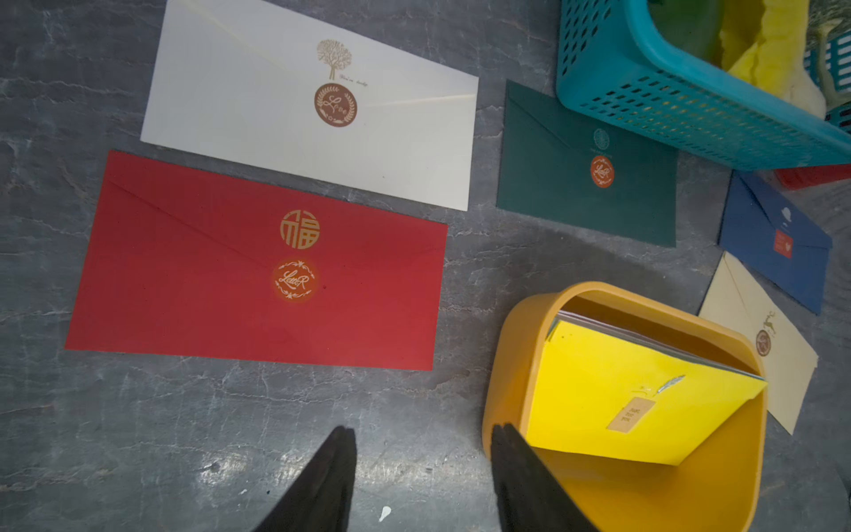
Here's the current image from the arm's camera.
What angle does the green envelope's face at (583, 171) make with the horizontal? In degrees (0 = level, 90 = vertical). 1 deg
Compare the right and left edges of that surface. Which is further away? right
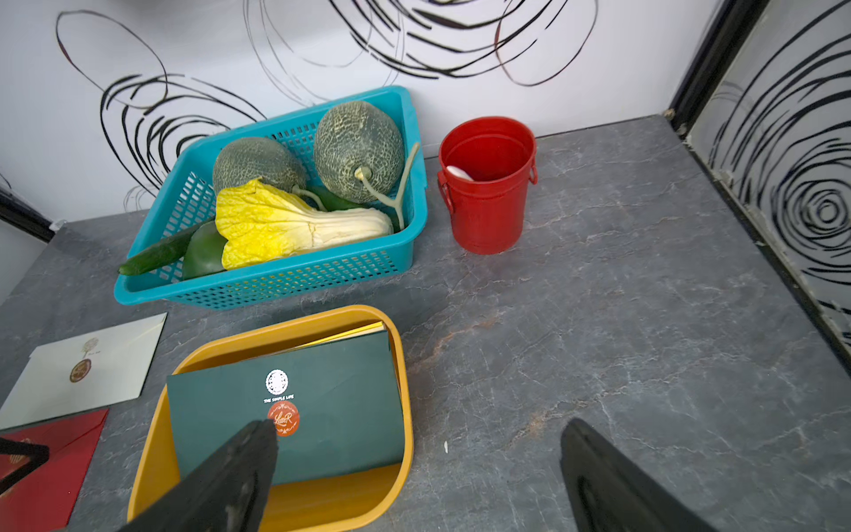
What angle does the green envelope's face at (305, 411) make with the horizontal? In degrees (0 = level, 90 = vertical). 30 deg
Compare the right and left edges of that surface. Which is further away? left
